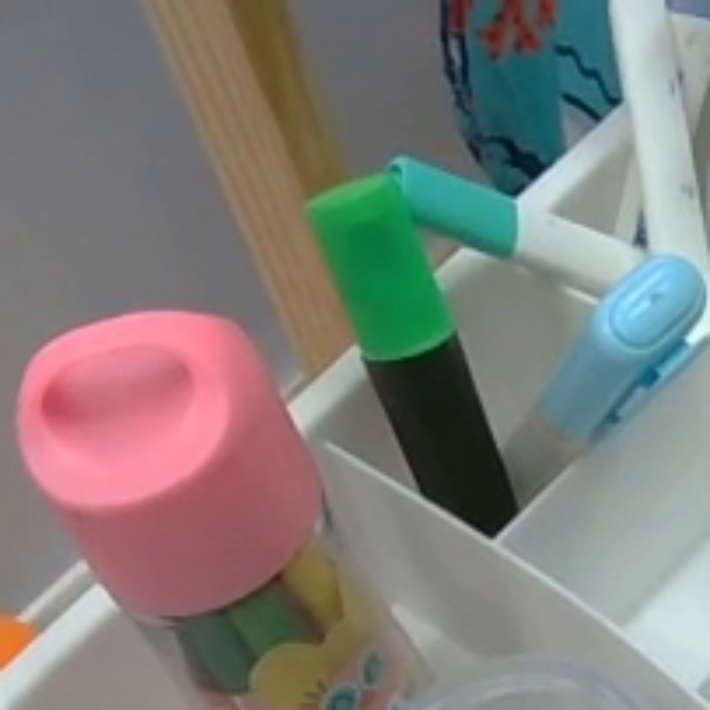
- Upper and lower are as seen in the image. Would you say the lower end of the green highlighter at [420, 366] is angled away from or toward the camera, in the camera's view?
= away from the camera
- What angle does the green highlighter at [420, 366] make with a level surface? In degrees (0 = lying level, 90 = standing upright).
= 62°
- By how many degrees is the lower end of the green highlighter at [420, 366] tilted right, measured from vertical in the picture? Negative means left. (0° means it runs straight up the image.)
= 21
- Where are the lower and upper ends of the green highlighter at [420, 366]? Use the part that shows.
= [485, 537] and [349, 182]
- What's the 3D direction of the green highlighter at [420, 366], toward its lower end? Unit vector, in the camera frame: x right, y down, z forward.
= [0.38, 0.90, 0.19]
